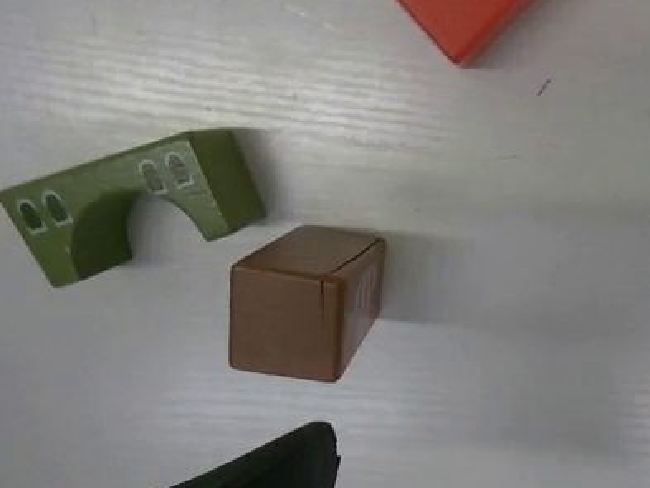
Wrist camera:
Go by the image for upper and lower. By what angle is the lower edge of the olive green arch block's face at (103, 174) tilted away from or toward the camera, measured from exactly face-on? away from the camera by 9 deg
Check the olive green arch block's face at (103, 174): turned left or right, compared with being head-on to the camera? left
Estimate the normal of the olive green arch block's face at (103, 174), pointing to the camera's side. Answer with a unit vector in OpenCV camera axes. [-0.25, 0.21, -0.95]
